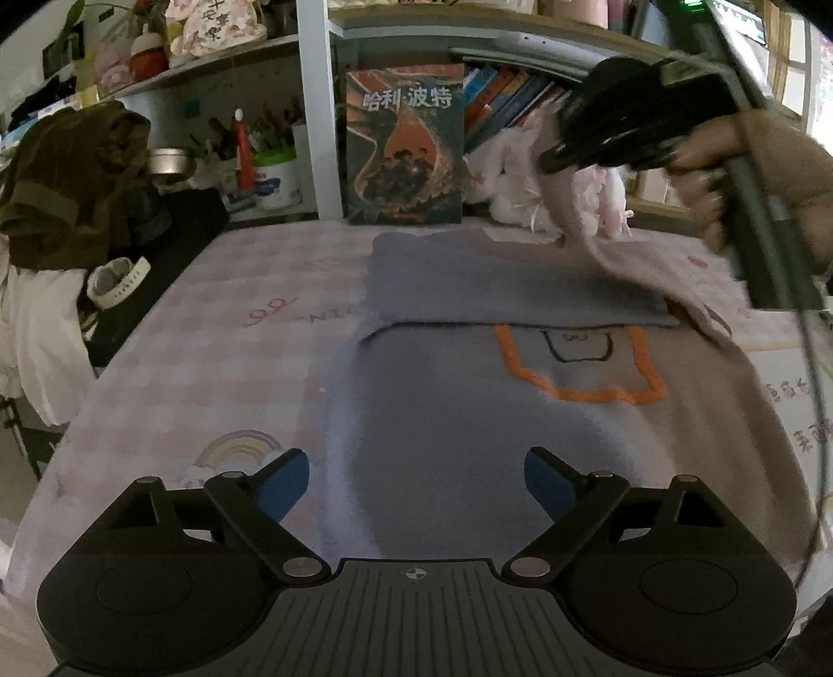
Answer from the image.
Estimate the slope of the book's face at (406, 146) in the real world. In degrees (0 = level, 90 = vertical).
75°
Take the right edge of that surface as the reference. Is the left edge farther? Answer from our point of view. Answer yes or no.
yes
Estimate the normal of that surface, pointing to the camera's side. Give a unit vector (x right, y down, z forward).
x=-0.22, y=0.38, z=-0.90
